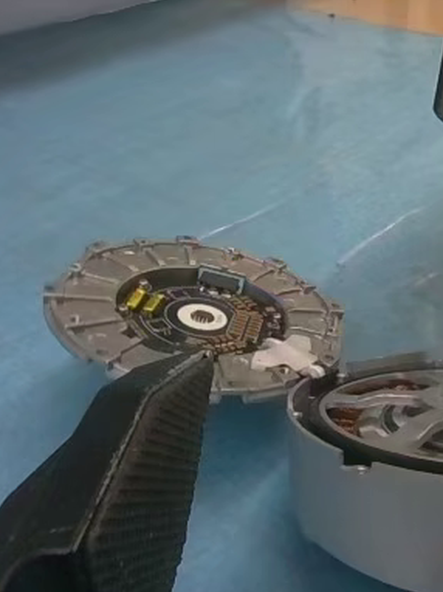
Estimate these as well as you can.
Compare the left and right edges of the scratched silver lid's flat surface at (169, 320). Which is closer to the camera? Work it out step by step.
Normal (right, down, forward): [0.16, -0.85, -0.51]
Result: The left edge.
